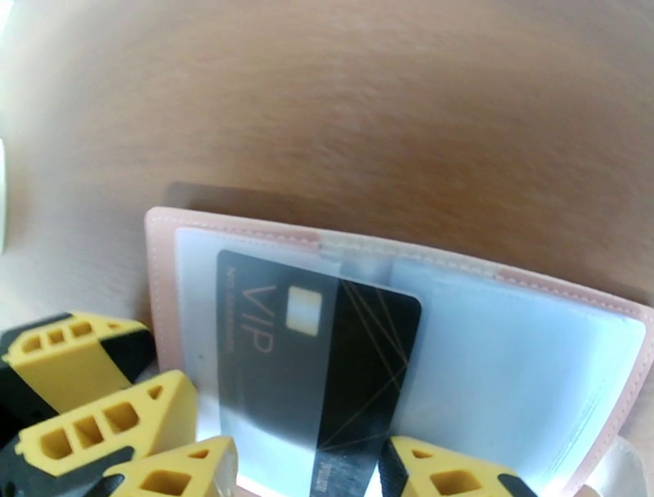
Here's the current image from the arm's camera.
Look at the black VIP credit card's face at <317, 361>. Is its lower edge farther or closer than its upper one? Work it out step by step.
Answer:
Normal (right, down, forward): [-0.33, 0.13, -0.94]
Result: Farther.
